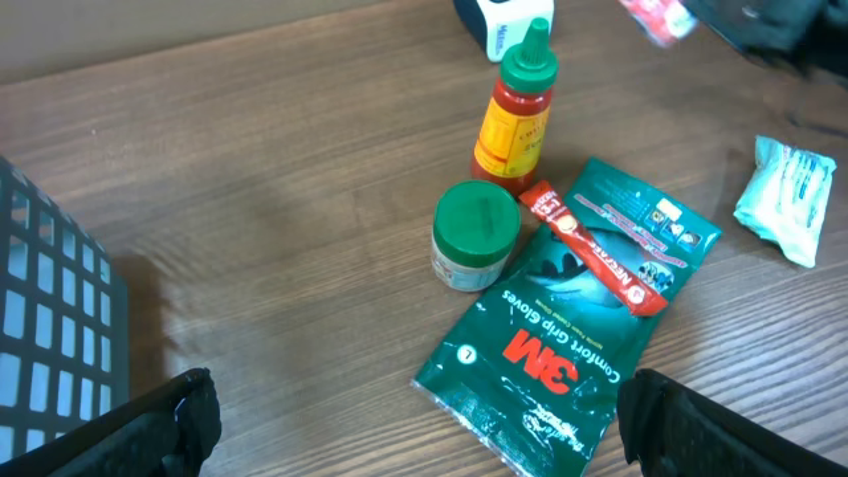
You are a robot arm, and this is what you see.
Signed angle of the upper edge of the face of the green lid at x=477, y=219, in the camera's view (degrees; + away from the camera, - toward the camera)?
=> 28
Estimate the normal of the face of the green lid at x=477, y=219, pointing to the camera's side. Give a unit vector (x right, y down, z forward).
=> (-0.01, -0.43, -0.90)
